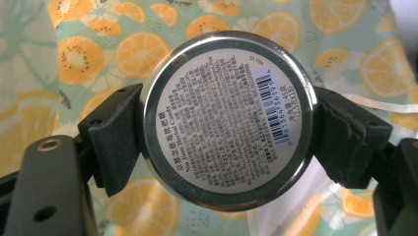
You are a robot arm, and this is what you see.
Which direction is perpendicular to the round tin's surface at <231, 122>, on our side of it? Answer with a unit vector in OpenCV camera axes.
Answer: [0.03, 0.12, -0.99]
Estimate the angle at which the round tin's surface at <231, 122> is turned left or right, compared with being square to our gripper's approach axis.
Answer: 2° right
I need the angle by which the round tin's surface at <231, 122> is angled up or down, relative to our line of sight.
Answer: 8° down
